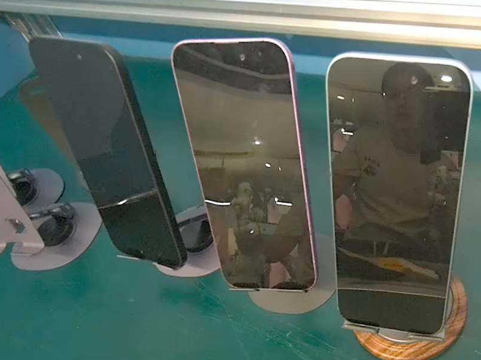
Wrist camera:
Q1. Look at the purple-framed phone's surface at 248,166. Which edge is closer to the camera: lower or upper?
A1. The upper edge

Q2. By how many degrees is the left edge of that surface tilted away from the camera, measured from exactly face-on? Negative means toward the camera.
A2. 24

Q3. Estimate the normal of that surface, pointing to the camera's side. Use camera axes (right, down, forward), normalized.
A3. (-0.42, 0.24, -0.87)

